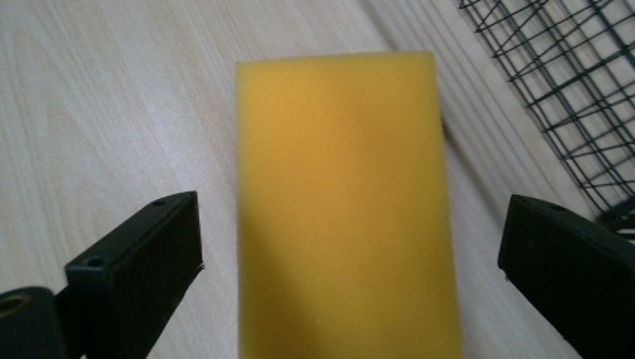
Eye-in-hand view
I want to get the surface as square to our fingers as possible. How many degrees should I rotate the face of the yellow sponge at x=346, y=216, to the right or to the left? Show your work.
Normal (right, down, forward): (-0.01, -0.12, -0.99)
Fingers: (-0.01, -0.31, 0.95)
Result: turn it right by 1 degree

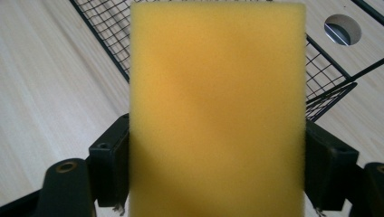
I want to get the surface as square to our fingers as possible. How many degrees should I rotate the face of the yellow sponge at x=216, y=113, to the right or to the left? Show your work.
Normal (right, down, forward): (0.00, 0.05, -1.00)
Fingers: (-0.01, -0.31, 0.95)
Result: 0 degrees

